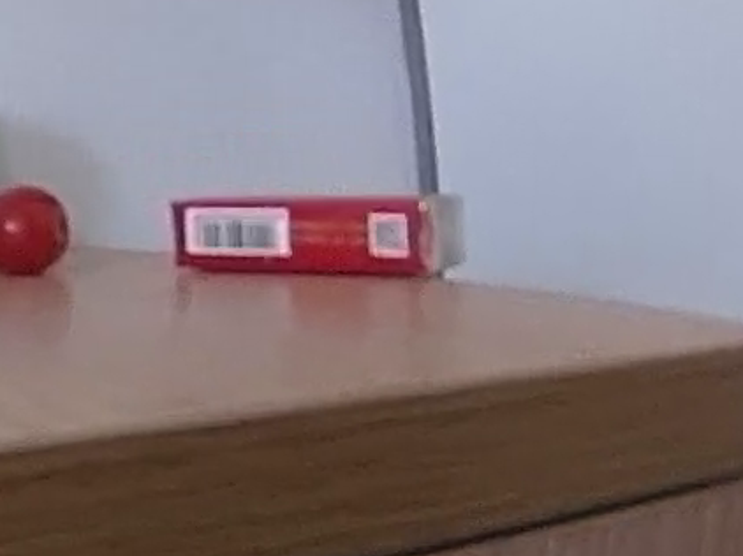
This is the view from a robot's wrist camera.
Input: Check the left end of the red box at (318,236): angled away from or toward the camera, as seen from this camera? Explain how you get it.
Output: Ends: left (173,236); right (461,238)
Axis, right to left (right, down, forward): x=-0.96, y=0.00, z=0.29
Result: Away.
